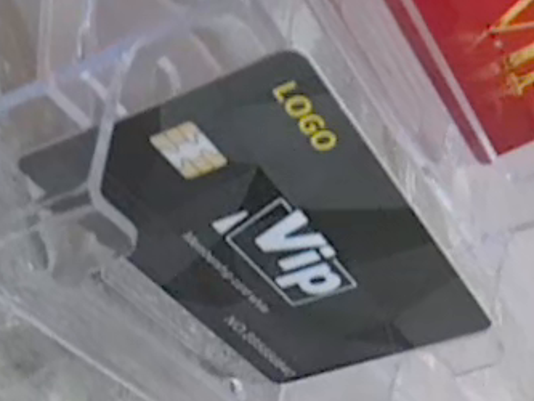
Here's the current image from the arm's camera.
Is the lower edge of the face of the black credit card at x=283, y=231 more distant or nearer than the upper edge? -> More distant
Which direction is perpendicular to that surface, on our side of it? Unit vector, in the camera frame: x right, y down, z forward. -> x=-0.02, y=0.82, z=-0.57
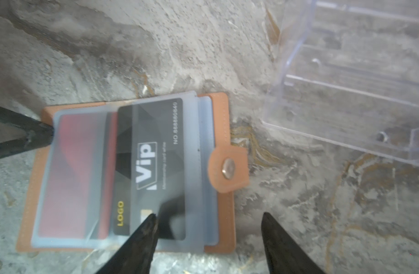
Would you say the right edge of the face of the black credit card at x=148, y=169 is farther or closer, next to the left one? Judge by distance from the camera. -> Closer
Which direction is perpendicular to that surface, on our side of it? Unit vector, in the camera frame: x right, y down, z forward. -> x=-0.17, y=-0.15, z=-0.97
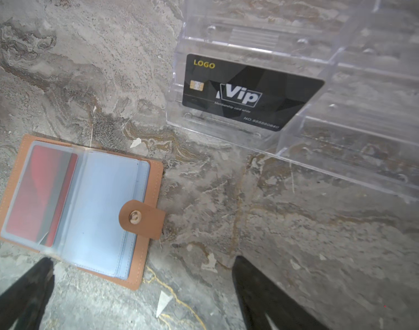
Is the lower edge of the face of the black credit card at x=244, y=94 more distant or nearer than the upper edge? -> More distant
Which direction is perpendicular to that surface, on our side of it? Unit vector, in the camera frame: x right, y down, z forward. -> x=-0.28, y=0.84, z=-0.46
